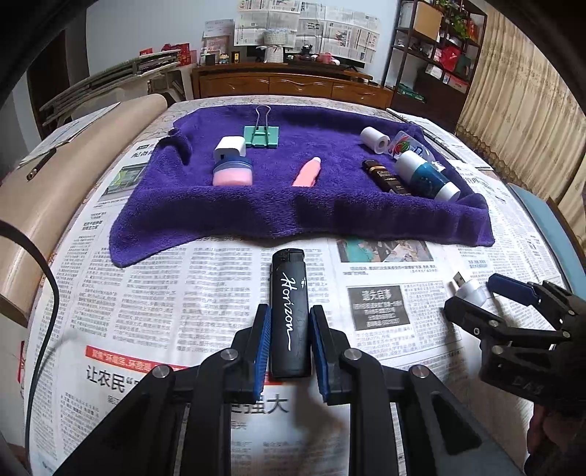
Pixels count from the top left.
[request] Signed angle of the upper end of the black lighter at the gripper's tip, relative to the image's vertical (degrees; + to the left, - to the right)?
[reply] 1
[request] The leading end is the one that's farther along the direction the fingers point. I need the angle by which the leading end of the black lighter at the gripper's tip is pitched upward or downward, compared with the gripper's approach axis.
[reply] Up by 44°.
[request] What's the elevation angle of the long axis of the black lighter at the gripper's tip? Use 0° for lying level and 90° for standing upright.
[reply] 6°.
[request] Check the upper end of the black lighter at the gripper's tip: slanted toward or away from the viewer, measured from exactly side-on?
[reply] Away.
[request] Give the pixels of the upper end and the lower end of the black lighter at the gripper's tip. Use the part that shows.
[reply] (x=288, y=248) and (x=290, y=378)
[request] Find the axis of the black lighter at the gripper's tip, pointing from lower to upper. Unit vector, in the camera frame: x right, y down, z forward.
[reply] (-0.02, -0.82, 0.57)
